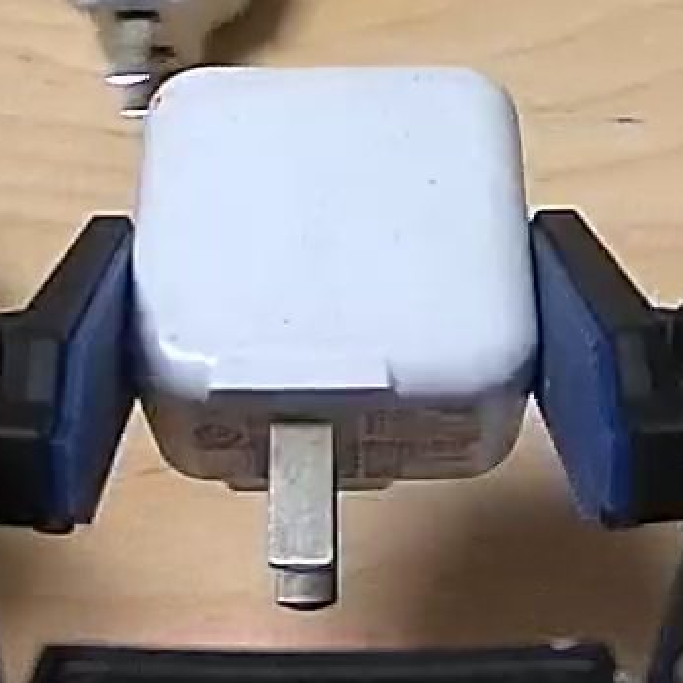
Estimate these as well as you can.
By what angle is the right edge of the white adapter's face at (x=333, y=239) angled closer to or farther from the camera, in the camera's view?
1° closer to the camera
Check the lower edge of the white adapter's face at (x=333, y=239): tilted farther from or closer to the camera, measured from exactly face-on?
closer to the camera
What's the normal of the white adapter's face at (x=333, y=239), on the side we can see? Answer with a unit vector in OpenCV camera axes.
(0.00, -0.51, -0.86)
